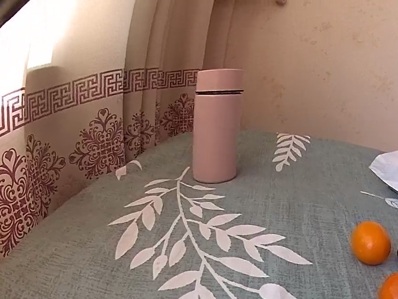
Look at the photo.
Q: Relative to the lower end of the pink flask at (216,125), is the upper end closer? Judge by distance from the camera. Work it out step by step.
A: Ends: upper (223,68); lower (213,183)
Axis, lower to upper (right, down, forward): x=-0.01, y=-0.96, z=-0.28
Result: Yep.
